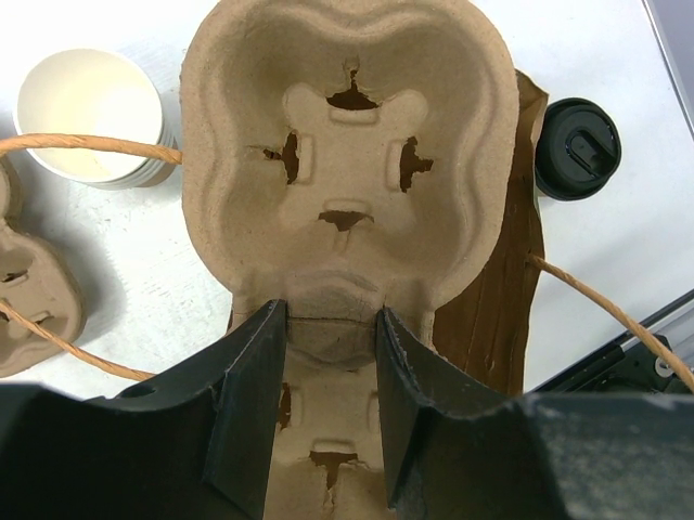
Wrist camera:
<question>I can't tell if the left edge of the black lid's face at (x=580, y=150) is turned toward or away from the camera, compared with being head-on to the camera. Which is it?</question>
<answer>Toward the camera.</answer>
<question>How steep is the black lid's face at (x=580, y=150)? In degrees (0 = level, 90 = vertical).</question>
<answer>1°.</answer>
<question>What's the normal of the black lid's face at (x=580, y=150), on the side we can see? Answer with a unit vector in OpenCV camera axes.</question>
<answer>(0.18, 0.02, -0.98)</answer>
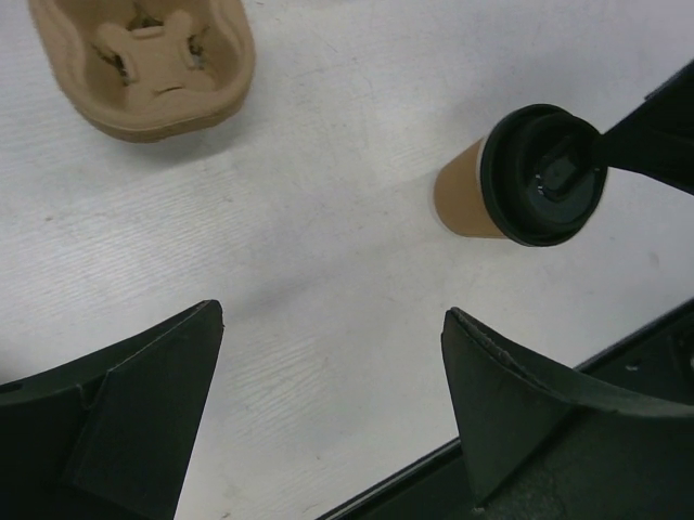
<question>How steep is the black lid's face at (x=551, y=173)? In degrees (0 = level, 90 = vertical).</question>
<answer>3°.</answer>
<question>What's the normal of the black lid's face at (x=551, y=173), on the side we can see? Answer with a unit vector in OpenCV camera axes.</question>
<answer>(0.30, 0.03, -0.95)</answer>
